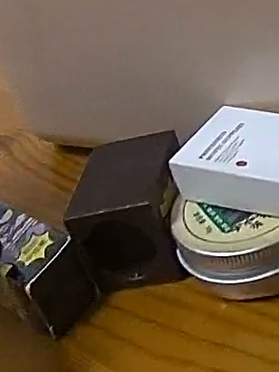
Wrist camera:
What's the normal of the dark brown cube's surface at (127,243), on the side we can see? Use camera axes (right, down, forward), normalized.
x=-0.28, y=0.53, z=-0.80
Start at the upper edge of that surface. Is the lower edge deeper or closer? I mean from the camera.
deeper
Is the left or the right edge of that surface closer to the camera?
right
